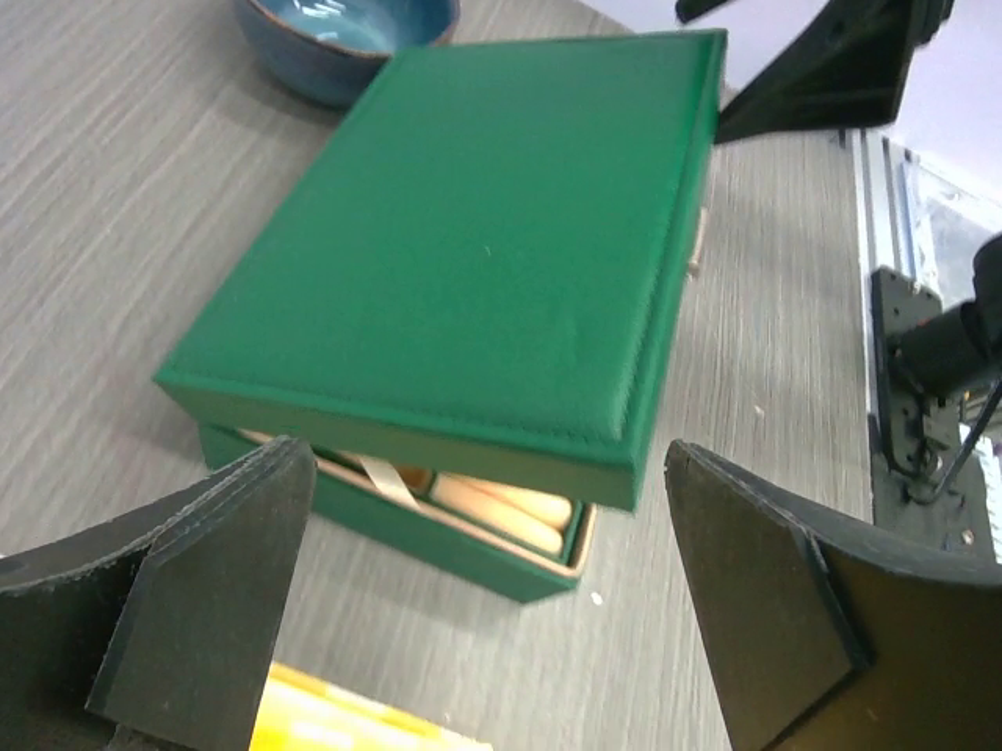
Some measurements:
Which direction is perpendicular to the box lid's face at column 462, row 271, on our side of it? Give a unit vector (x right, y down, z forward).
[-0.19, -0.57, -0.80]
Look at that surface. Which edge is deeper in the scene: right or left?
left
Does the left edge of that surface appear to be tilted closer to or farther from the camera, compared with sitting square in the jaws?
farther
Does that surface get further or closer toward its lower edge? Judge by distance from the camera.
closer
